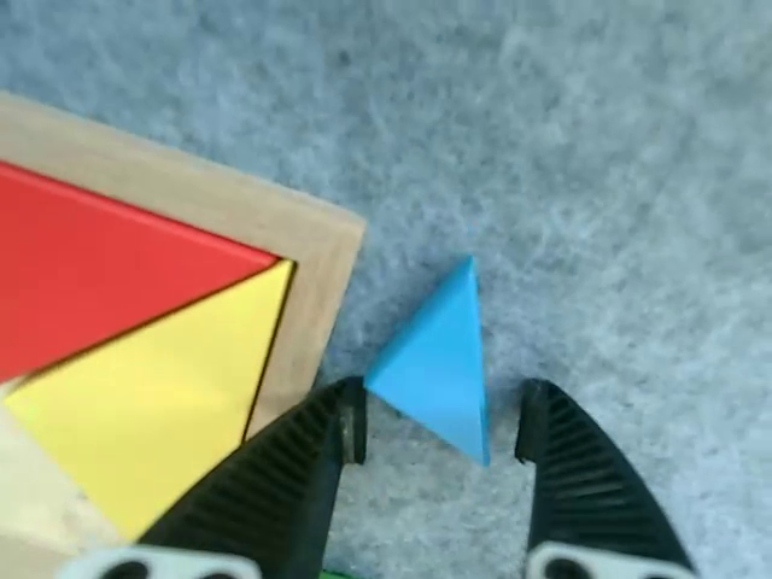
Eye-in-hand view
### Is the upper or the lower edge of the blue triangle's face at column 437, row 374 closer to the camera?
upper

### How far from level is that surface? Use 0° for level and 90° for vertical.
2 degrees

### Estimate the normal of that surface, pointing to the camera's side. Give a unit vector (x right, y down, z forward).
[-0.07, 0.36, -0.93]

